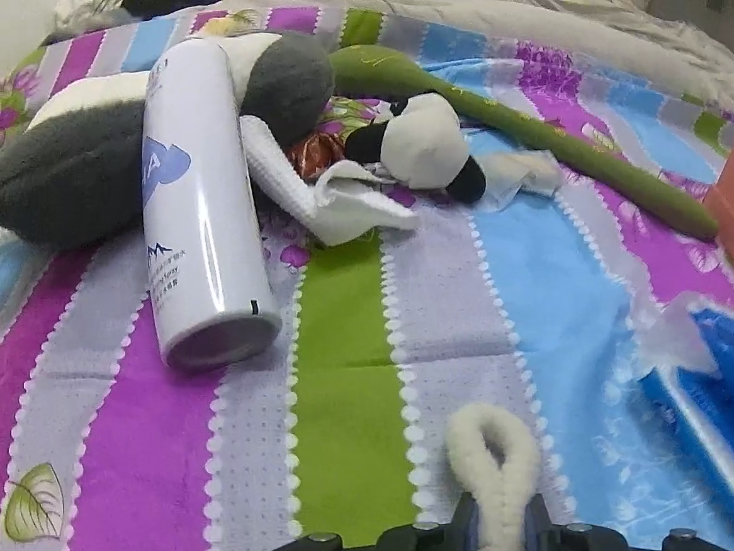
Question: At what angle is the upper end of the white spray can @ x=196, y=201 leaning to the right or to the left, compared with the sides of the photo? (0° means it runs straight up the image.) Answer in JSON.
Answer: {"direction": "left", "degrees": 6}

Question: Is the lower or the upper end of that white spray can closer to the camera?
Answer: lower

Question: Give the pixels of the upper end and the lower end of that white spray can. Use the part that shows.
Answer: x=191, y=39 and x=224, y=364

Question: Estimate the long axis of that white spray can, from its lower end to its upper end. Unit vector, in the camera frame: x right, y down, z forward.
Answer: (-0.31, -0.86, 0.41)

